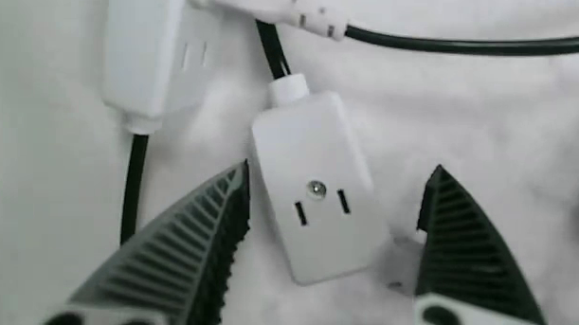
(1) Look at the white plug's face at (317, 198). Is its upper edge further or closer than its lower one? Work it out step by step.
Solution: Normal (right, down, forward): (-0.09, 0.25, -0.96)
Result: Closer.
